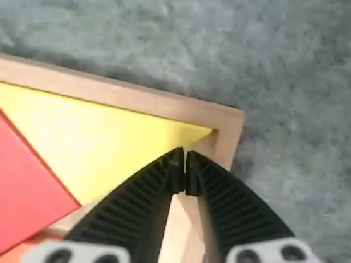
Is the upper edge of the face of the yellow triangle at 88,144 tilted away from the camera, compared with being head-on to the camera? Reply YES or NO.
NO
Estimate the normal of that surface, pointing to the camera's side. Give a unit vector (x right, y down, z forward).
(-0.05, 0.34, -0.94)
